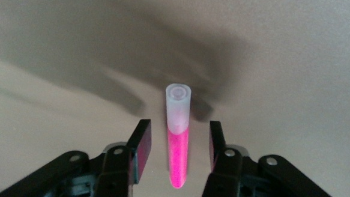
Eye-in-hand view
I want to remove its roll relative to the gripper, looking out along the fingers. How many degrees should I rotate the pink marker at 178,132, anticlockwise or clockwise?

Turn it anticlockwise by 5 degrees

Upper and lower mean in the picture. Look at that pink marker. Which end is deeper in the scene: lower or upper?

The lower end

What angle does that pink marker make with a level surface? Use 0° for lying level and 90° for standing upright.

2 degrees

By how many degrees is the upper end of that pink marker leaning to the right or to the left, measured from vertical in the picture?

To the right by 1 degree

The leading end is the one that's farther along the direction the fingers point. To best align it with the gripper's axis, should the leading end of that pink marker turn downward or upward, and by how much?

Turn it upward by 57 degrees

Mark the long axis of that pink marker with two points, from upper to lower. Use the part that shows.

179,83 and 177,188

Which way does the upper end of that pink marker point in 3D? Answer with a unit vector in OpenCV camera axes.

x=0.00, y=-0.66, z=-0.75

